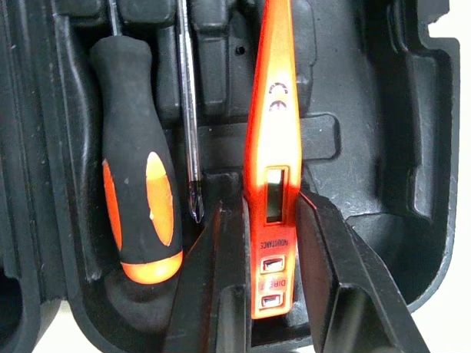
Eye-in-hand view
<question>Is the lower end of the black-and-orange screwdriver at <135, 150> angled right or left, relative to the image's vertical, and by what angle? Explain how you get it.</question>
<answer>Ends: lower <155, 283>; upper <113, 0>
Result: 9 deg right</answer>
